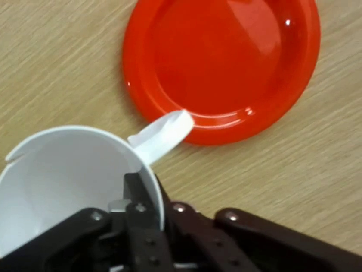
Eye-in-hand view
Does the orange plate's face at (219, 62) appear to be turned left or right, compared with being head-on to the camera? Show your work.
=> Normal (right, down, forward): x=0.21, y=0.13, z=-0.97
Result: Right.
